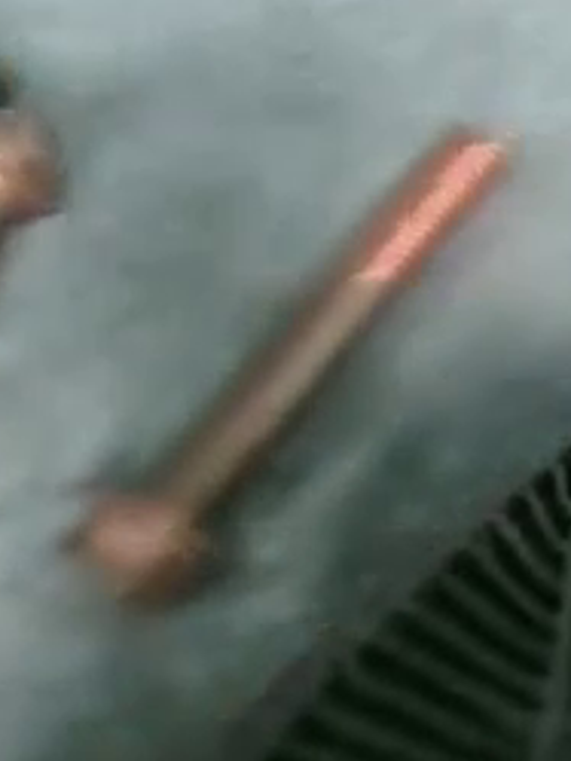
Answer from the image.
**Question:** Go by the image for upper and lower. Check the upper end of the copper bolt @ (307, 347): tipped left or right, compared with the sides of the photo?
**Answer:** right

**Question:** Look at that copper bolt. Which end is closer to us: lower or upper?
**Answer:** the lower end

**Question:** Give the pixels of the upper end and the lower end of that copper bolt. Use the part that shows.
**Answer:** (482, 132) and (109, 589)

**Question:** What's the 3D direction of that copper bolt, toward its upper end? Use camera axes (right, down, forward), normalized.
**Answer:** (0.59, -0.78, 0.20)

